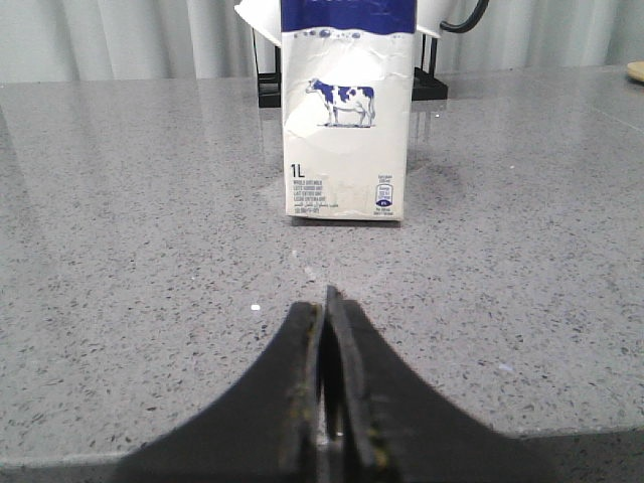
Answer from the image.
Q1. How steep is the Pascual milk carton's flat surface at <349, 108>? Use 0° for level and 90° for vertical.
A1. 87 deg

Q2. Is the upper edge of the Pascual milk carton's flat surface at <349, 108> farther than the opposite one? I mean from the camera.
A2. no

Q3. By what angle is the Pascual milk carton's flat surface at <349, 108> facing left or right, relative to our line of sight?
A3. left by 2 deg

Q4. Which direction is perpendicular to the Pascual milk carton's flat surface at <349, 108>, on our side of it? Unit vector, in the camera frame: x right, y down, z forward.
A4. x=-0.09, y=0.46, z=-0.89

